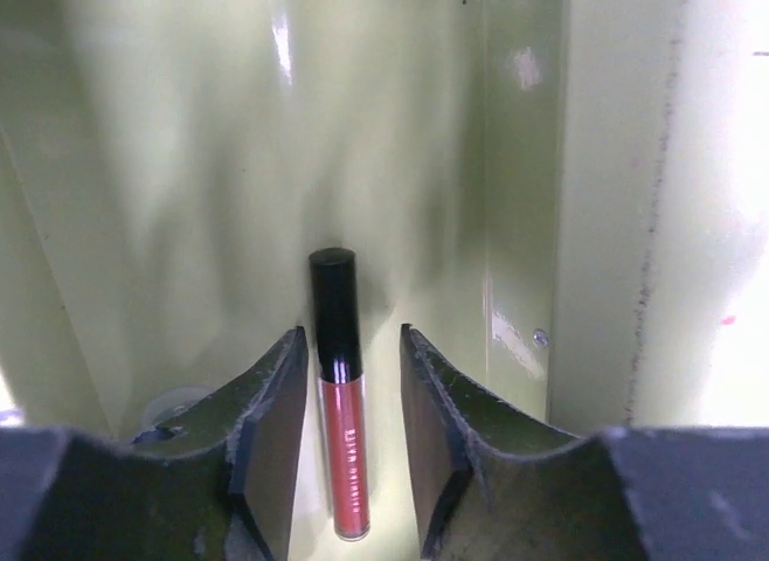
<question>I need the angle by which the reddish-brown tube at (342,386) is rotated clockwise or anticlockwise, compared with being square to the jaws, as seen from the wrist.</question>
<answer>anticlockwise by 3°</answer>
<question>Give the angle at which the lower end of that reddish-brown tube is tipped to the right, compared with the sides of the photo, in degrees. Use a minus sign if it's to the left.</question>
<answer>4</answer>
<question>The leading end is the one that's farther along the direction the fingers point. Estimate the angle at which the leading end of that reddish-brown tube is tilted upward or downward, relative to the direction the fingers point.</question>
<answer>up by 61°</answer>
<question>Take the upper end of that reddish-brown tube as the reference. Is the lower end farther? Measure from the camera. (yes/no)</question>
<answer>yes</answer>
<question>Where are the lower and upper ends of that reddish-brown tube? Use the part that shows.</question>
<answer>(352,540) and (333,247)</answer>
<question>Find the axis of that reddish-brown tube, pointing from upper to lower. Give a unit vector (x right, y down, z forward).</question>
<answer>(0.02, 0.93, 0.38)</answer>
